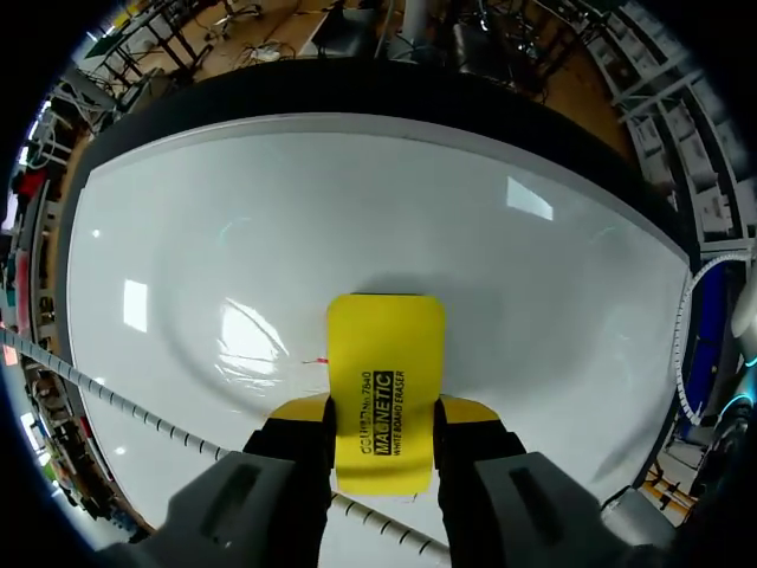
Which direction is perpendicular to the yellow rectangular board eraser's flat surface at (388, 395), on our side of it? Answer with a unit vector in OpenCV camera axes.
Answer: x=-0.02, y=-0.07, z=-1.00
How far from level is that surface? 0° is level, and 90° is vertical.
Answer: 4 deg
